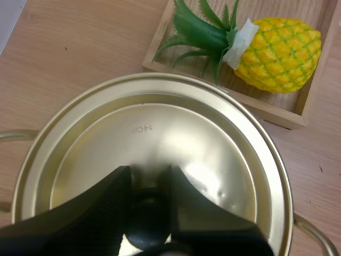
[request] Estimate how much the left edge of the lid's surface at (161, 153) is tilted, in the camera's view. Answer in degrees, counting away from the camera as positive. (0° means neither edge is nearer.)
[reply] 4
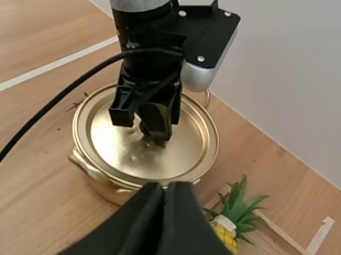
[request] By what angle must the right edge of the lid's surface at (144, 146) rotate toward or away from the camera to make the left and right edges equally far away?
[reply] Turn it toward the camera by 15°.
